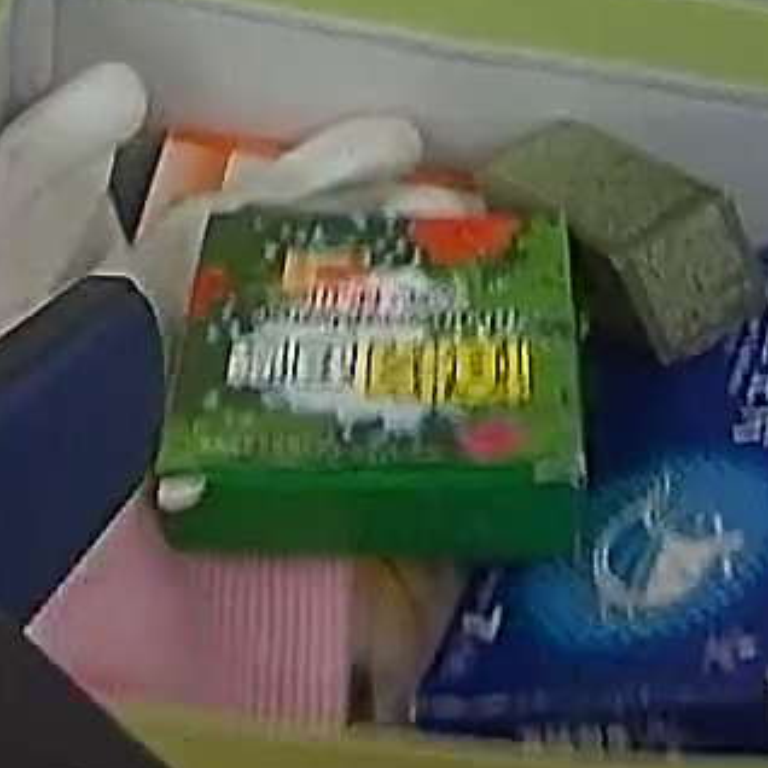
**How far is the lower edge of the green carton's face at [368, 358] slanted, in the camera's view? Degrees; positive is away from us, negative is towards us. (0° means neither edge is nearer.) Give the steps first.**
Normal (right, down, forward): x=-0.05, y=-0.73, z=-0.68
Result: -48

